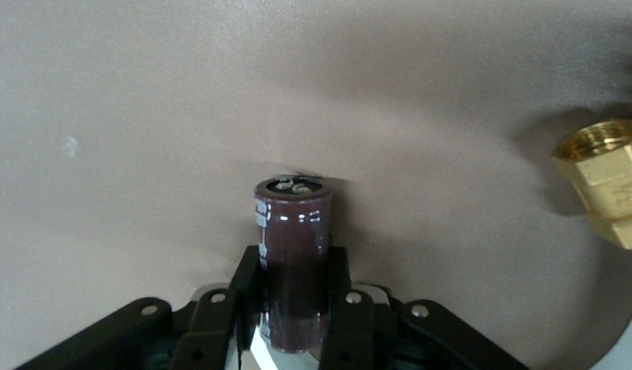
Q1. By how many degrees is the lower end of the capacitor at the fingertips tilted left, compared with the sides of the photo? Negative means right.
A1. 1

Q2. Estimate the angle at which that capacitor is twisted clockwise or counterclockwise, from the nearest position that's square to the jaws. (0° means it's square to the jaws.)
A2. 2 deg clockwise

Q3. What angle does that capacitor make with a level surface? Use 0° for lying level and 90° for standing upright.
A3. 6 deg

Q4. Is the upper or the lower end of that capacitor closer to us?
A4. the upper end

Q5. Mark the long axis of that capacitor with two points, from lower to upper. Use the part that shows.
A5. [293, 354] and [295, 174]

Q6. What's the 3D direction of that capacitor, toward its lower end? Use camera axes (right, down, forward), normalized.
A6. x=-0.02, y=0.96, z=0.29

